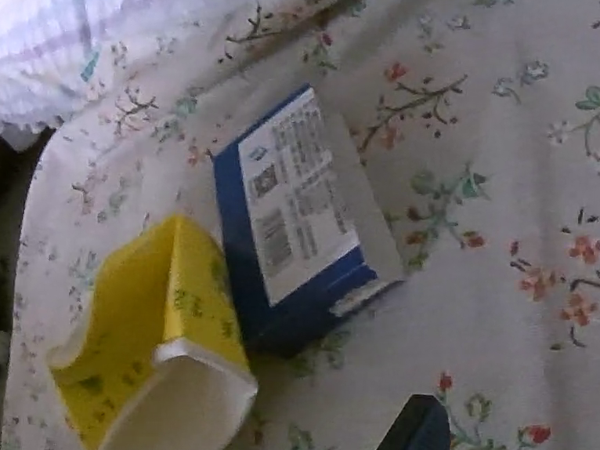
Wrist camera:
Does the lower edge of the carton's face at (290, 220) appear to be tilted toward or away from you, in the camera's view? Toward.
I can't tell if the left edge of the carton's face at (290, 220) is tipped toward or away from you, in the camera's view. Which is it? Away.
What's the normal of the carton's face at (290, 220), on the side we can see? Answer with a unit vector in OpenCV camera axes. (-0.64, -0.40, -0.65)
